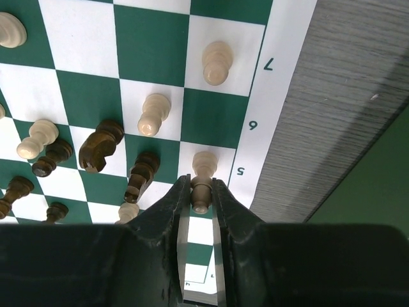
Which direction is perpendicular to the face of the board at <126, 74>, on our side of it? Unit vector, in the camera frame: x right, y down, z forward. (-0.08, 0.60, -0.80)
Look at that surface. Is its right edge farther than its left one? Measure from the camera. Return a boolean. False
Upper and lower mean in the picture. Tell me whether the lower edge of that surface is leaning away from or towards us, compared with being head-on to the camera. Away.
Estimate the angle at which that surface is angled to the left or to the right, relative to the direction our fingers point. 4° left.
